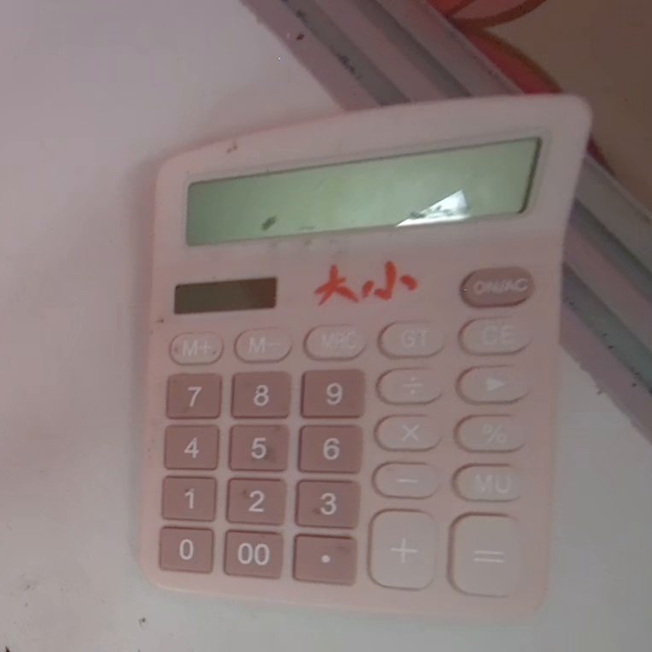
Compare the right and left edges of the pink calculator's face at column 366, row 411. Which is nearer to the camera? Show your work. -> Normal (right, down, forward): [0.16, -0.28, -0.95]
Result: left
